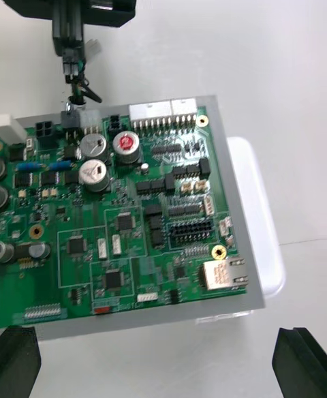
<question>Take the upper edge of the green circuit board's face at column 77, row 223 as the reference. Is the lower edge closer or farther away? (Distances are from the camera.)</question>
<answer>closer</answer>
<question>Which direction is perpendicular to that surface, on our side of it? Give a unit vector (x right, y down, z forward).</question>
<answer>(0.02, -0.30, -0.95)</answer>
